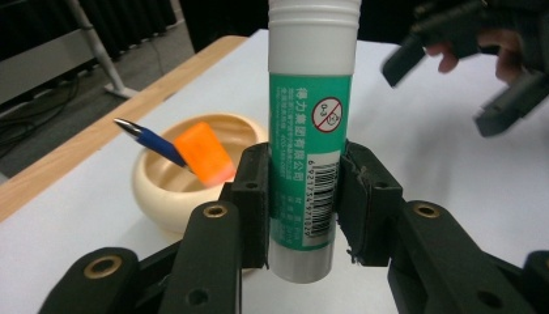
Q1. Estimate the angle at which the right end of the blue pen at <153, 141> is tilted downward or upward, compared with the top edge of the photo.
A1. 32 degrees downward

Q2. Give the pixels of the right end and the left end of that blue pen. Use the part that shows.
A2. <187, 163> and <115, 118>

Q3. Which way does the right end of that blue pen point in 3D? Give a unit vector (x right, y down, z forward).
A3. x=0.72, y=0.54, z=0.42

